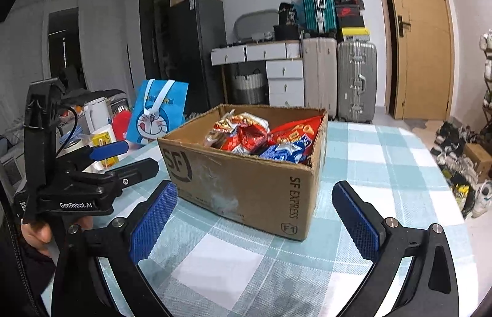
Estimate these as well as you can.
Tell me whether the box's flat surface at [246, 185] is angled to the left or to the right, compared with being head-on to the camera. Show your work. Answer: Normal (right, down, forward): x=-0.49, y=0.51, z=-0.71
Result: Left
